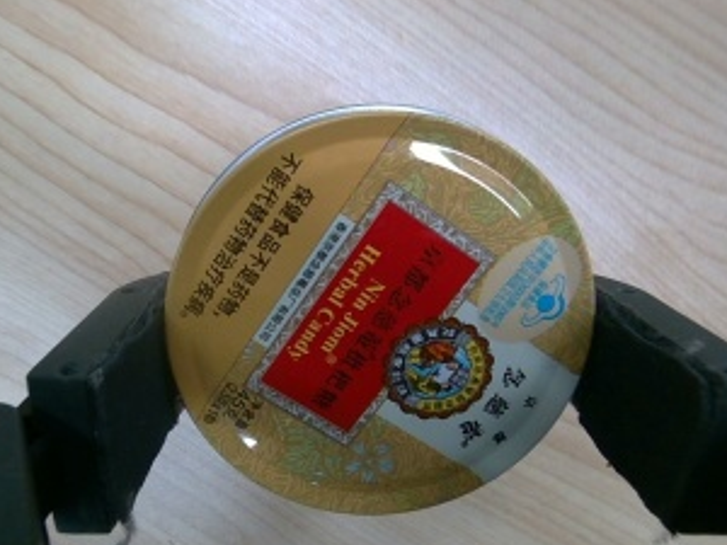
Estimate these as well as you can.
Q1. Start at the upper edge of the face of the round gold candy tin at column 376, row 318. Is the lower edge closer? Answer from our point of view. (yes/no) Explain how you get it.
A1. Normal (right, down, forward): (0.06, 0.21, -0.98)
Result: no

